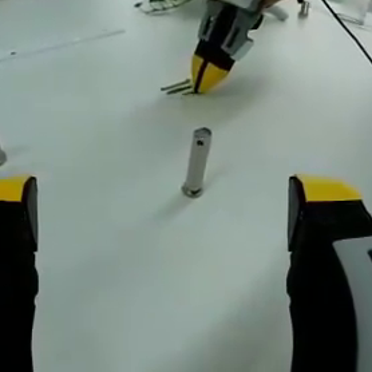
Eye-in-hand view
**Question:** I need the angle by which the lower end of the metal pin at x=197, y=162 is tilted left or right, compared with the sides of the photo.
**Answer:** left by 10°

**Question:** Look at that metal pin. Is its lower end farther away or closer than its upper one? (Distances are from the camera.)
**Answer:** farther away

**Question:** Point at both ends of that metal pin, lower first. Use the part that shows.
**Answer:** x=191, y=197 and x=203, y=127

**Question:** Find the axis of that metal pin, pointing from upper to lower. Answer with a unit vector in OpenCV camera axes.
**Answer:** x=-0.10, y=0.66, z=0.74

